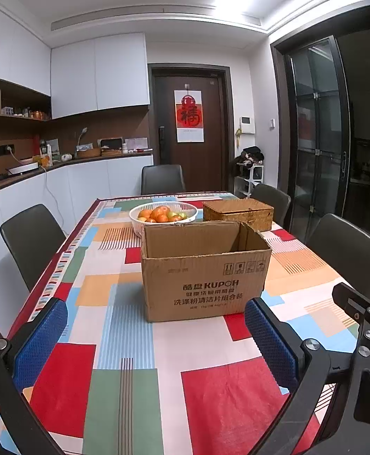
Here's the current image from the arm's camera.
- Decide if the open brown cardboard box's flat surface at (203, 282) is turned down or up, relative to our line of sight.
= down
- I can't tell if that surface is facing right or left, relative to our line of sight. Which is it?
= right
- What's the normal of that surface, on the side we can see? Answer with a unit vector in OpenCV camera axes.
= [0.14, 0.39, -0.91]
